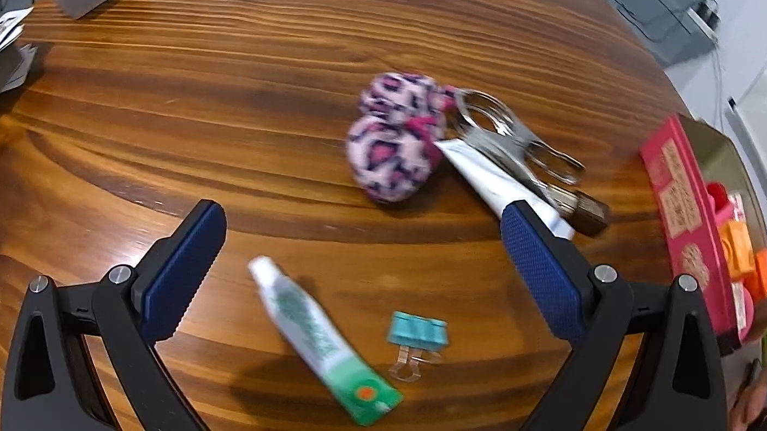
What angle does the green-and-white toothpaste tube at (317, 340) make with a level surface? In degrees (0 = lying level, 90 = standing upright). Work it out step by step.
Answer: Ends: upper (254, 258); lower (387, 413)
Axis, lower to upper (right, down, forward): x=-0.65, y=-0.76, z=0.11
Up: x=0.21, y=-0.40, z=-0.89
Result: 4 degrees
